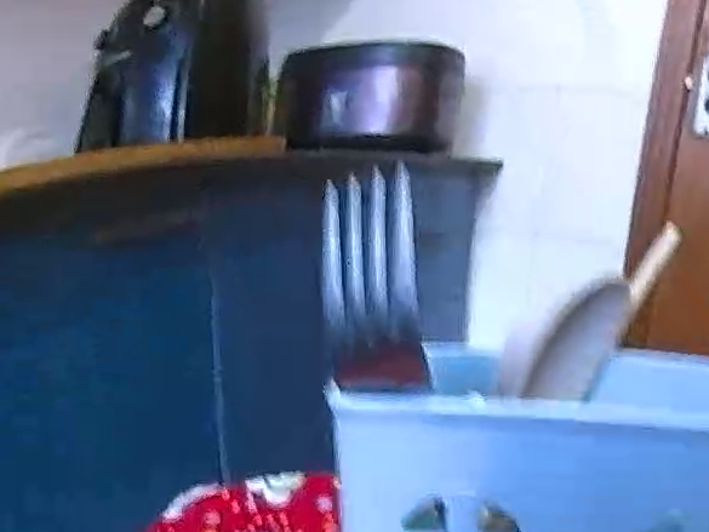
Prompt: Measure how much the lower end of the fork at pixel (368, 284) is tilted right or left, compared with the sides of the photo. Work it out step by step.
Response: Ends: lower (380, 397); upper (361, 171)
Result: 5° right.

